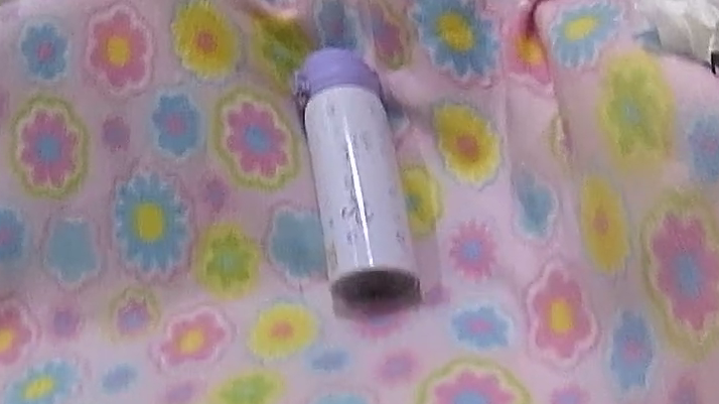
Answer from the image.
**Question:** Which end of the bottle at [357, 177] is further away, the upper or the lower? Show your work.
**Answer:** Ends: lower [377, 308]; upper [330, 48]
Axis, upper to lower (right, down, forward): [0.11, 0.85, -0.51]
Result: The upper end.

